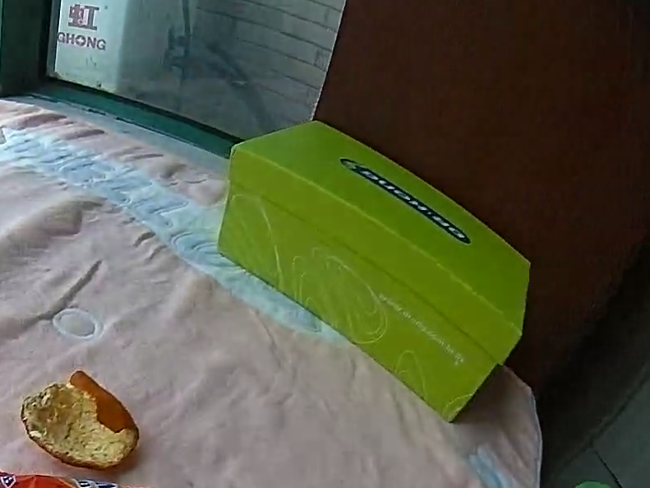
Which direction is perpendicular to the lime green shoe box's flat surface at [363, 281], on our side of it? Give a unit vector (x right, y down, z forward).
x=-0.40, y=0.30, z=-0.87
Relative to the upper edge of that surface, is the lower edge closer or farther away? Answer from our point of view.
Farther away.
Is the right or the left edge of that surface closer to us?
Right.
